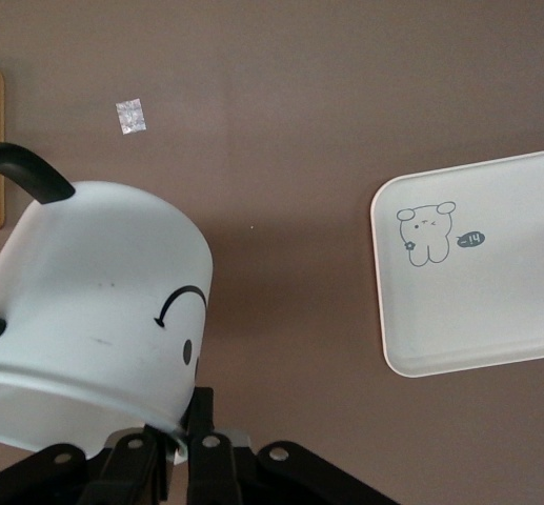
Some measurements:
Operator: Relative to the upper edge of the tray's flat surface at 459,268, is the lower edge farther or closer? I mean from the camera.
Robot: Farther.
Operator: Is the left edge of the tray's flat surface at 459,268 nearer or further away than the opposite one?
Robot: Nearer.
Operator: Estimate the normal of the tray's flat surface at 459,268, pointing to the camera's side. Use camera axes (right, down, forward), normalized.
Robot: [0.14, 0.20, -0.97]
